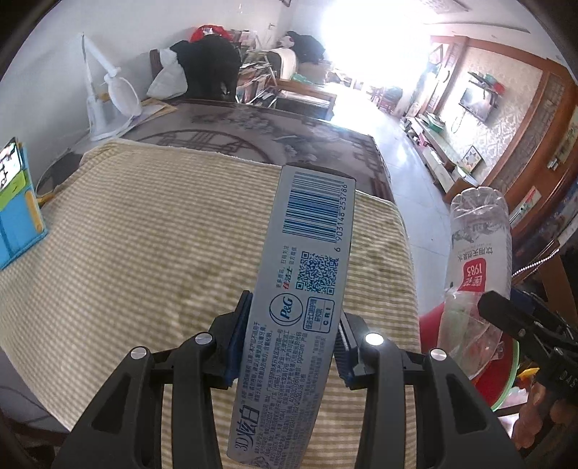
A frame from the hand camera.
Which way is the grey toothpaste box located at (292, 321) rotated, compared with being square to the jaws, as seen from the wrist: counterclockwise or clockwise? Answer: clockwise
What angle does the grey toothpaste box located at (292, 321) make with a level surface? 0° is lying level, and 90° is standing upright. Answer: 23 degrees
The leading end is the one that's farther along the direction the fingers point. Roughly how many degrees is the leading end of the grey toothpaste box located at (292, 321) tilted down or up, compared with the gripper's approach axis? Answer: up by 60 degrees
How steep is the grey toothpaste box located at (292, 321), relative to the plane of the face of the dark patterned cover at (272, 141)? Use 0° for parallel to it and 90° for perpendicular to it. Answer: 23 degrees
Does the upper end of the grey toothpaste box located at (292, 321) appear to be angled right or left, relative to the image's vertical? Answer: right
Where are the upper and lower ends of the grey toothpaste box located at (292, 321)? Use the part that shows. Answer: (320, 167) and (258, 468)
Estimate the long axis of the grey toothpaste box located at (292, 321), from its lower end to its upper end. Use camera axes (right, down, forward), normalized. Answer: [0.20, -0.94, 0.29]
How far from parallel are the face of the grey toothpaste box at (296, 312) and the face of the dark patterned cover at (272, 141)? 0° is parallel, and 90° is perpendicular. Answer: 24 degrees
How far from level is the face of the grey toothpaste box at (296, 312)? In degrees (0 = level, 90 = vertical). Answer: 24 degrees
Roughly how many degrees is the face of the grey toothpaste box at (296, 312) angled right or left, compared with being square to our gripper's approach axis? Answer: right by 2 degrees
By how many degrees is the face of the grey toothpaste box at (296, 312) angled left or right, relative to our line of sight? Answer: right by 4 degrees
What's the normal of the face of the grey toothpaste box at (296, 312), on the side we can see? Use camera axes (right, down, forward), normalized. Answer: [0.04, -0.28, -0.96]
